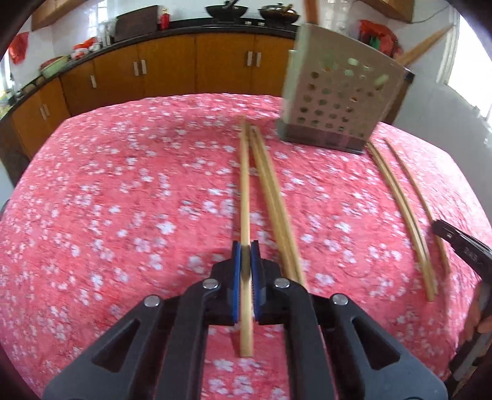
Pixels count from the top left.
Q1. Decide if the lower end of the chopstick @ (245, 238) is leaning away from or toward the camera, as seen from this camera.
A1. toward

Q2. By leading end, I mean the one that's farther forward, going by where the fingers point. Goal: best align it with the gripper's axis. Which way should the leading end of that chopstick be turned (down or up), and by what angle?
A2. turn it 37° down

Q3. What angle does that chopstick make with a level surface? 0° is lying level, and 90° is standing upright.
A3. 1°

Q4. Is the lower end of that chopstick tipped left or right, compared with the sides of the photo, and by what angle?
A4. 1° right

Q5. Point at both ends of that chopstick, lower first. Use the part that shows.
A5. (246, 356) and (243, 117)

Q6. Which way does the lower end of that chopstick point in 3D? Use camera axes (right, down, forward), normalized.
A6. [0.01, 0.79, -0.61]

